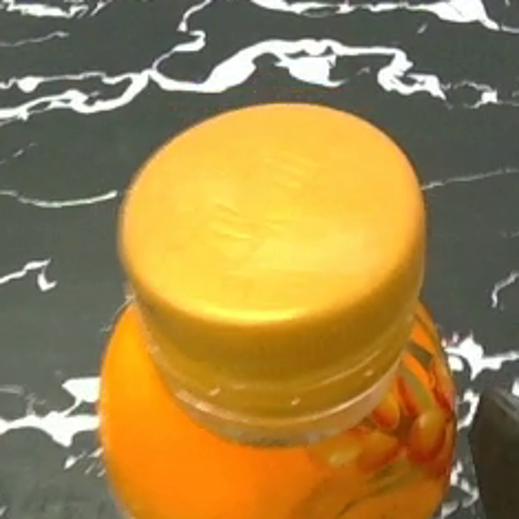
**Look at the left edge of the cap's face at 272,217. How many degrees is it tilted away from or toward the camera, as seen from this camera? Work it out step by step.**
Normal (right, down, forward): [-0.14, -0.57, -0.81]
Result: 9° away

